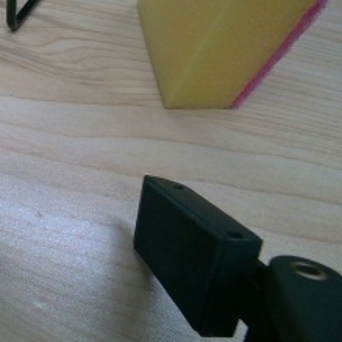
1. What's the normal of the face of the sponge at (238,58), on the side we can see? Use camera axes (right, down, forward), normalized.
x=0.19, y=0.86, z=-0.47
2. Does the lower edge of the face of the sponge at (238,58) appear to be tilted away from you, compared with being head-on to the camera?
Yes
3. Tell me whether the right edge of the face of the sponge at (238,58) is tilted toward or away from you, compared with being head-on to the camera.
Away
